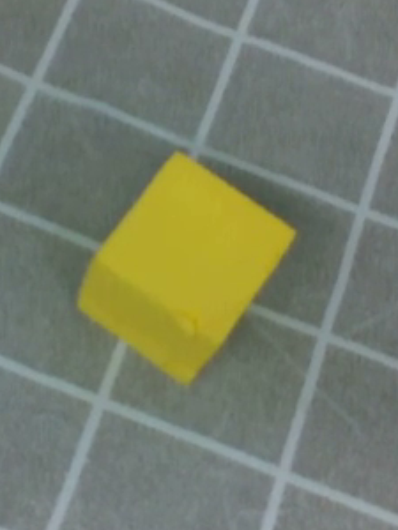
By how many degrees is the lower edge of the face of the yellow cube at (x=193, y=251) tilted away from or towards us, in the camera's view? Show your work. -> Normal (right, down, forward): (0.23, -0.36, -0.91)
Result: towards by 22 degrees
